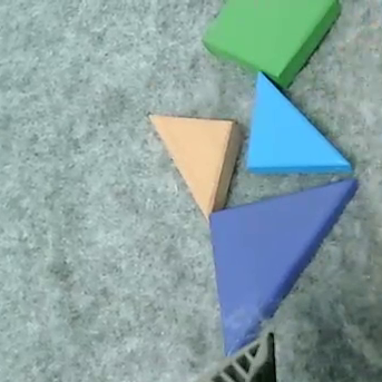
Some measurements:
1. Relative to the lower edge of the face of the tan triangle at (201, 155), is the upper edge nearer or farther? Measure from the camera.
farther
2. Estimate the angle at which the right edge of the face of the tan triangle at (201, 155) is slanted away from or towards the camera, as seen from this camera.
towards the camera by 34°
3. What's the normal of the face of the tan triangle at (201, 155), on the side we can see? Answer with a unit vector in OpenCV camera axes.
x=-0.54, y=-0.29, z=-0.79
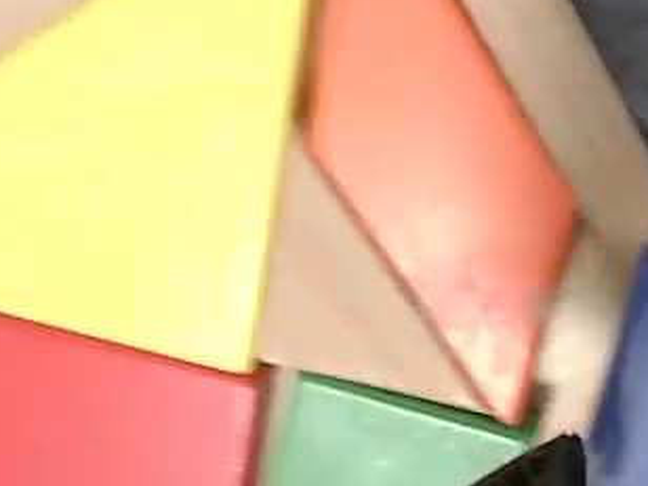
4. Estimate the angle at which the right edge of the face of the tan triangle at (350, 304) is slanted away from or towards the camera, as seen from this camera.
towards the camera by 18°
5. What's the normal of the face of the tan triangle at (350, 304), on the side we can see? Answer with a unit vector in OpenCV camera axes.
x=-0.31, y=0.38, z=-0.87
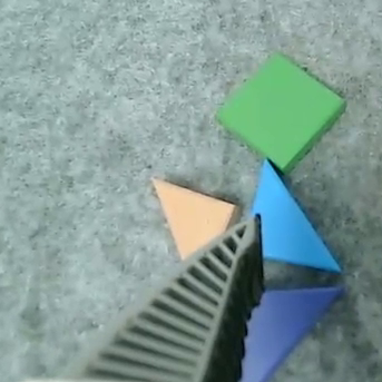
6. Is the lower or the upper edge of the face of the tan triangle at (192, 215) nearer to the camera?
the lower edge
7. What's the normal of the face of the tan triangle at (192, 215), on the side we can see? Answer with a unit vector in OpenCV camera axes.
x=-0.44, y=-0.17, z=-0.88
